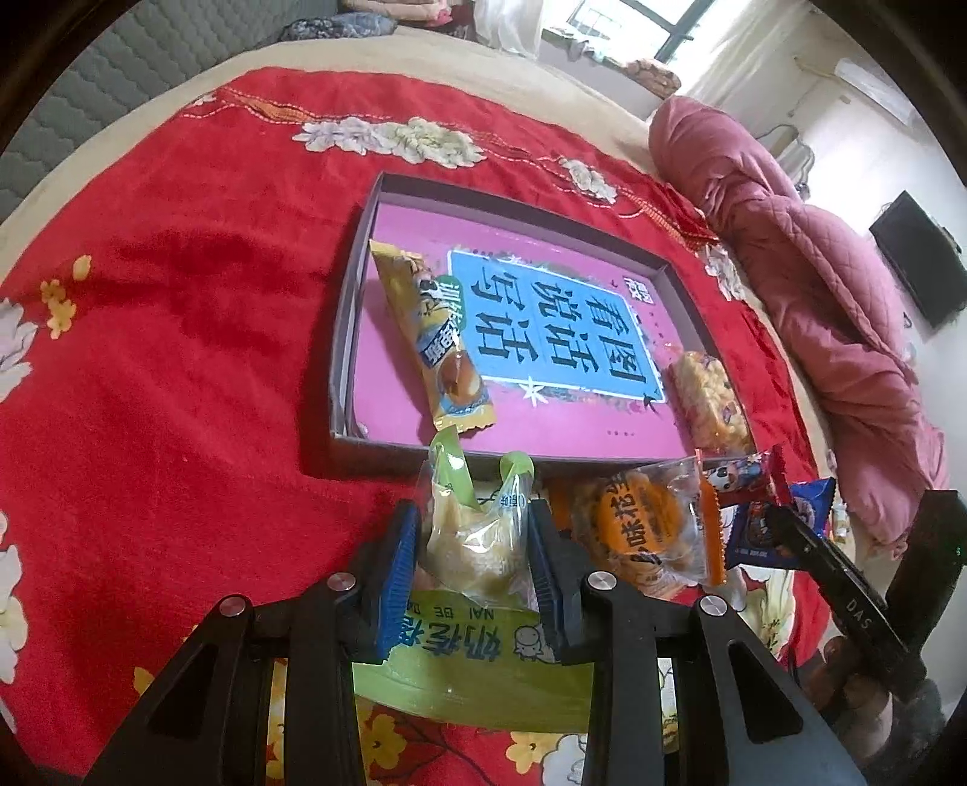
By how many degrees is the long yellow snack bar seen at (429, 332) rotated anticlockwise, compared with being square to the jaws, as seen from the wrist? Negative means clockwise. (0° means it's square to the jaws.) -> 25
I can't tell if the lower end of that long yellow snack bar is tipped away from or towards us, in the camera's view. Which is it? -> Towards.
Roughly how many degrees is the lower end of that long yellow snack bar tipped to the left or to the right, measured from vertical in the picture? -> Right by 23 degrees.
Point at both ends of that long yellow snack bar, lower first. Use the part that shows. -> (472, 433) and (387, 232)
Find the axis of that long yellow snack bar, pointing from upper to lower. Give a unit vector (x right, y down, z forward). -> [0.40, 0.91, -0.15]
